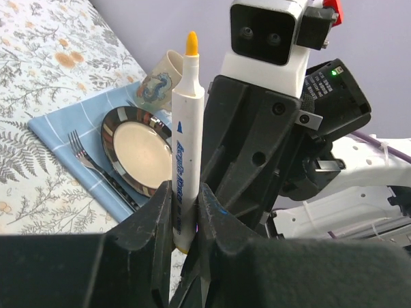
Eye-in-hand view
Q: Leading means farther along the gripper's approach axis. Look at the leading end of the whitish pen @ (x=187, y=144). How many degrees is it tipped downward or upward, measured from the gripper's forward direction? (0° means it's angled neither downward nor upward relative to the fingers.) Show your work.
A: Ends: upper (x=190, y=31); lower (x=185, y=253)
Axis, lower to upper (right, down, forward): (0.05, -0.87, -0.49)
Fingers: (-0.04, -0.76, 0.64)
Result: upward by 70 degrees
